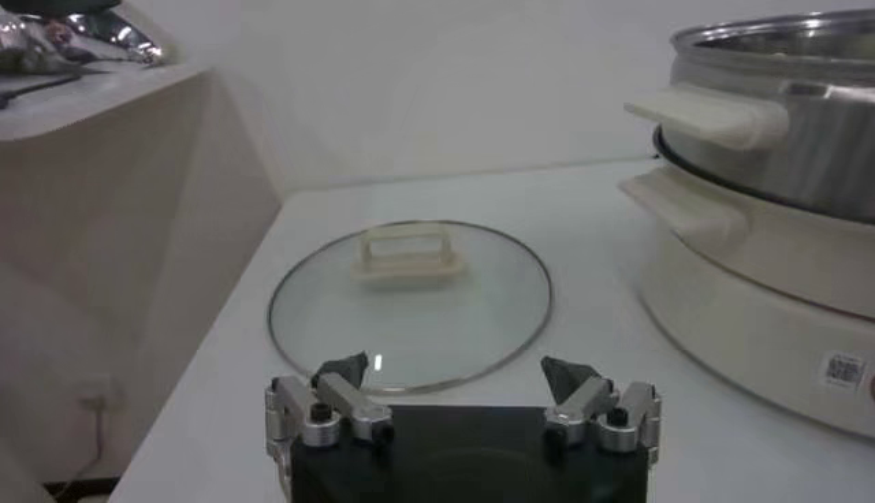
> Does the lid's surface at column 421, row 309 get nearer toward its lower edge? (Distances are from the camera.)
Yes
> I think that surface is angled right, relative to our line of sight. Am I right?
No
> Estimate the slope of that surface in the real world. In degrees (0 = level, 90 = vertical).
1°
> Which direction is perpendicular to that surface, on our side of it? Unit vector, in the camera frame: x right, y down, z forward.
(-0.07, -0.84, -0.53)
